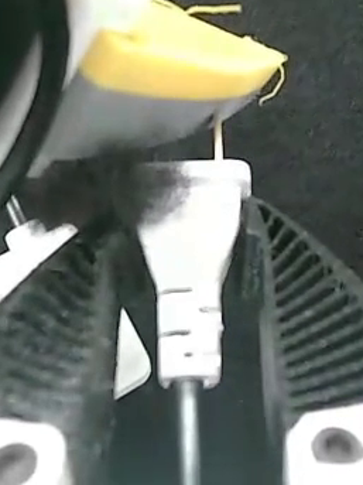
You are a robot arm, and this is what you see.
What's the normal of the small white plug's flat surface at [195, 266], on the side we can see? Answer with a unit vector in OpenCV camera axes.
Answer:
(-0.04, -0.29, -0.96)
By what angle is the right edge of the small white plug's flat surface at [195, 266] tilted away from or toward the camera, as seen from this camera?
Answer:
toward the camera by 1°
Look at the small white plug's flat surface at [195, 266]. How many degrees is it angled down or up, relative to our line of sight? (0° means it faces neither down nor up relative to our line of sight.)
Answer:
up by 14°
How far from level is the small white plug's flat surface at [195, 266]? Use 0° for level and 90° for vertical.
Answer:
6°
